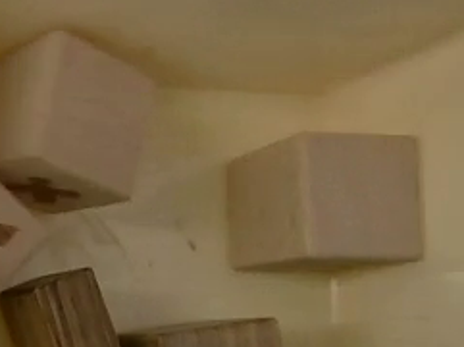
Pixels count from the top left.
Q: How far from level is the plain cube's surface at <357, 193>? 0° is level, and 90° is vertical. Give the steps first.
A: Normal (right, down, forward): x=0.48, y=-0.21, z=-0.85
Up: x=-0.14, y=-0.25, z=-0.96
Result: 37°.
